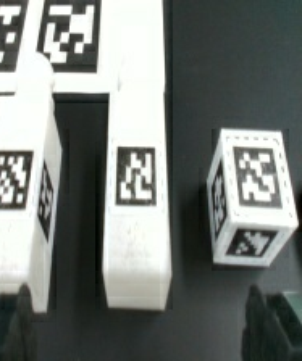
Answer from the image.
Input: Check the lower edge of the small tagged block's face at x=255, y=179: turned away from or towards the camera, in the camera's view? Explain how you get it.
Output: Normal (right, down, forward): (0.04, -0.52, -0.86)
Result: Towards.
